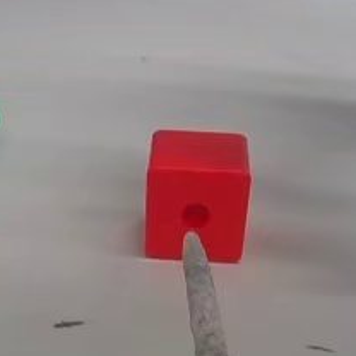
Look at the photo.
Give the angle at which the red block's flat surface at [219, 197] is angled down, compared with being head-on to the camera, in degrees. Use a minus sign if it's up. 23
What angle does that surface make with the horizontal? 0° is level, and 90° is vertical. 89 degrees.
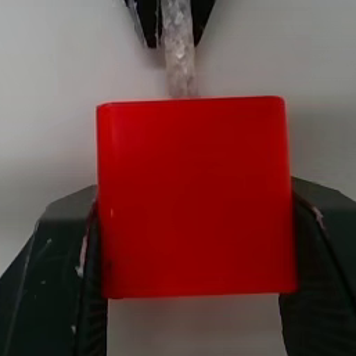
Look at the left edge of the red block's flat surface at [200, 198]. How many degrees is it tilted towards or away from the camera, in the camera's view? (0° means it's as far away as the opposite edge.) Towards by 5 degrees.
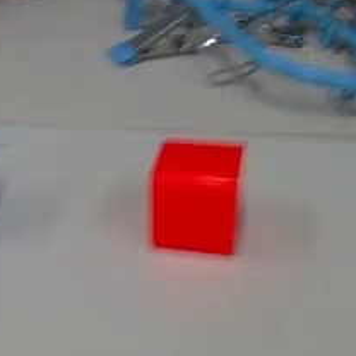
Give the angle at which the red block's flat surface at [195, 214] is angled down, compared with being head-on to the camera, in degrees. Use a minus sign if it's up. 27
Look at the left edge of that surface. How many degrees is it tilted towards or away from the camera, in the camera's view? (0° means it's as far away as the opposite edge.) Away by 7 degrees.
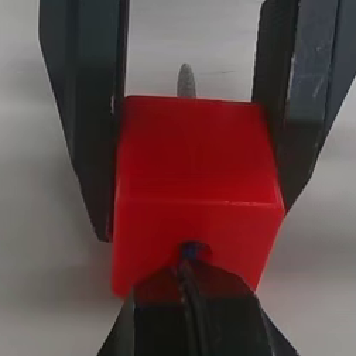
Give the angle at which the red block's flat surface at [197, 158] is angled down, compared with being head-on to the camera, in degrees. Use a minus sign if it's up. -48
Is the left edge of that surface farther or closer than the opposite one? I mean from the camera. Closer.
